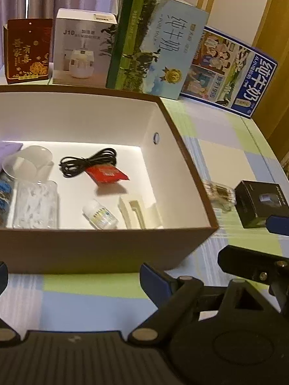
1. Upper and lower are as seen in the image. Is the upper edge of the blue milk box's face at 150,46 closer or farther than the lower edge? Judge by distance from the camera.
closer
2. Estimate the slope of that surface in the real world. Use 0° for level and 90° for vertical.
89 degrees
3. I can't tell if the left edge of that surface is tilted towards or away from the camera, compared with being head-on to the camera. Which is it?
towards
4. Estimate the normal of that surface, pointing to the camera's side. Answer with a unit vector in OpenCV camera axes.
[0.16, 0.82, -0.56]
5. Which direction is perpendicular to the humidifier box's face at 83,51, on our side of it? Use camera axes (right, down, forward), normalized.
[0.15, 0.80, -0.57]
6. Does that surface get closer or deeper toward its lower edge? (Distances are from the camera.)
deeper
